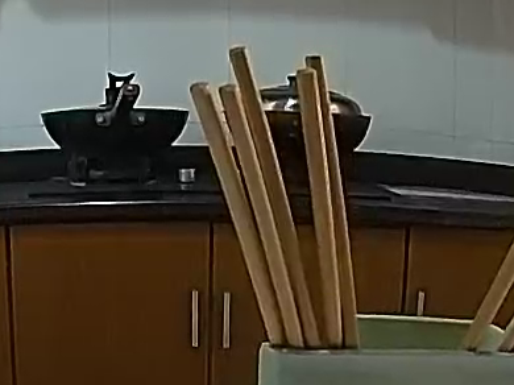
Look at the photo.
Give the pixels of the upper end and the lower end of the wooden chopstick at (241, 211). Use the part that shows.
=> (199, 82) and (279, 343)
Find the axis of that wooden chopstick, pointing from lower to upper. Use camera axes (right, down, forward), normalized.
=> [-0.24, -0.86, -0.45]
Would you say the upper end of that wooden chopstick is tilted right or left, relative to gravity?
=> Left.
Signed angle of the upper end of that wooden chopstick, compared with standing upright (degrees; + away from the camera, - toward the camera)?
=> -26
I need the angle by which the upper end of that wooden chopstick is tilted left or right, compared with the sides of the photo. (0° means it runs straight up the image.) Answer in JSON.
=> {"direction": "left", "degrees": 17}
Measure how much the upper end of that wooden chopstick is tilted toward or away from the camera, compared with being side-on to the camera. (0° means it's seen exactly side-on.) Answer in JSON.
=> {"direction": "toward", "degrees": 29}
